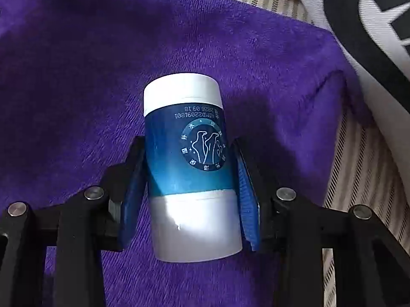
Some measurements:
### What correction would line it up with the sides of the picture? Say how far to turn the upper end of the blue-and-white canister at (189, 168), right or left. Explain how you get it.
Ends: upper (178, 73); lower (202, 261)
Result: turn it 7° right

